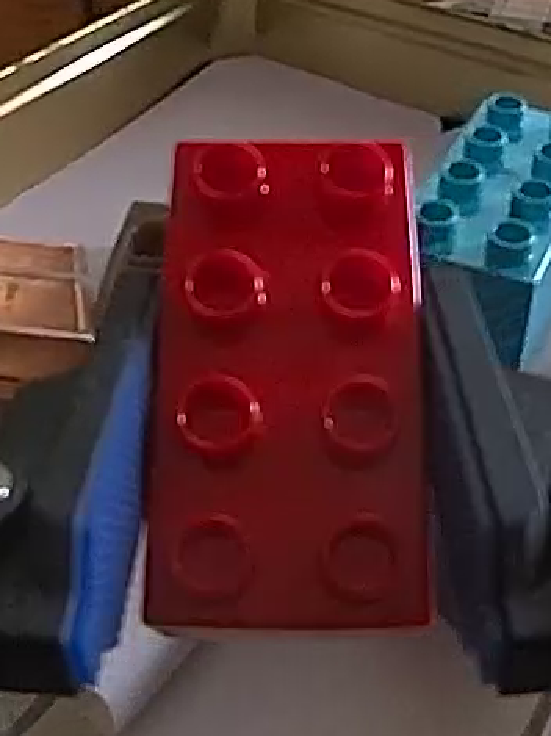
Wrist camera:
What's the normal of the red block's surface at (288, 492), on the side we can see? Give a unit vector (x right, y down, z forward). x=-0.01, y=-0.29, z=-0.96
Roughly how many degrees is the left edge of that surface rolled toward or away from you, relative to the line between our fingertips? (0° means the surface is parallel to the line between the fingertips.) 1 degree away.
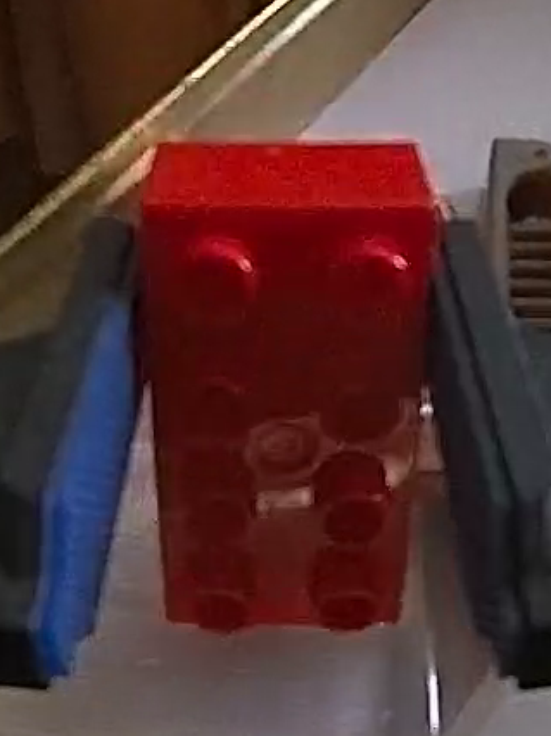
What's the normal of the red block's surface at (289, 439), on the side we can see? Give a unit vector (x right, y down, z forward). x=-0.05, y=0.50, z=-0.86
